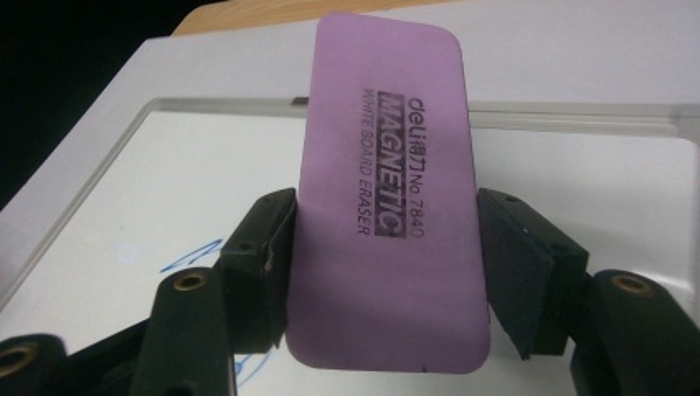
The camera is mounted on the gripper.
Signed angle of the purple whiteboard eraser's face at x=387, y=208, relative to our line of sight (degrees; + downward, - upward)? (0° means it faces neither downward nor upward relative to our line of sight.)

-16

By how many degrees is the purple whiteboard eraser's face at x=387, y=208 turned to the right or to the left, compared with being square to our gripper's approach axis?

Right by 3°.

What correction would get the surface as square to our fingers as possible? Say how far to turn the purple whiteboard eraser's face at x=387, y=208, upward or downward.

Turn it down by 36°.

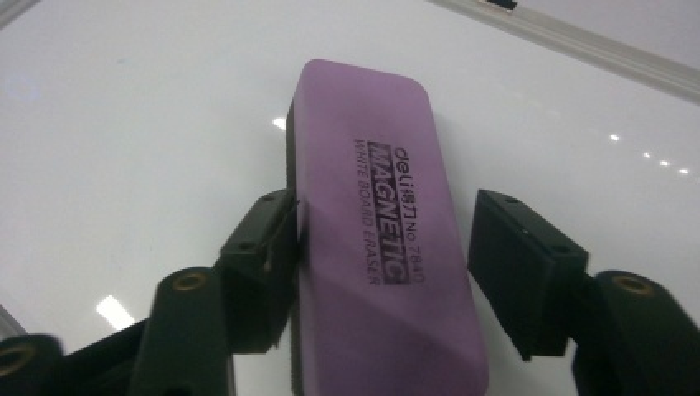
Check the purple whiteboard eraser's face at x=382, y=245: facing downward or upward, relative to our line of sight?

Up.

